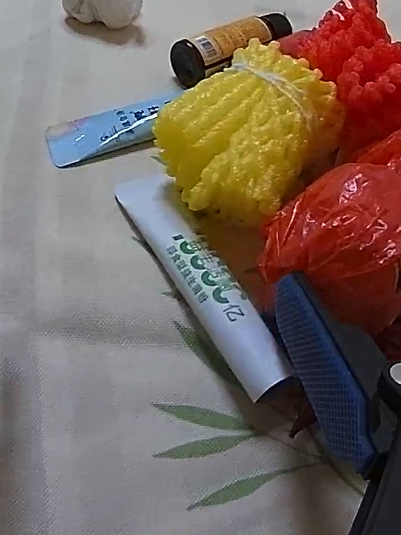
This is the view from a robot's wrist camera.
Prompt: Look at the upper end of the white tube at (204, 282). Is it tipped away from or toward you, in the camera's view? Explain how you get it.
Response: Ends: upper (133, 175); lower (275, 387)
Axis, lower to upper (right, down, forward): [-0.47, -0.70, 0.53]
Result: away from me

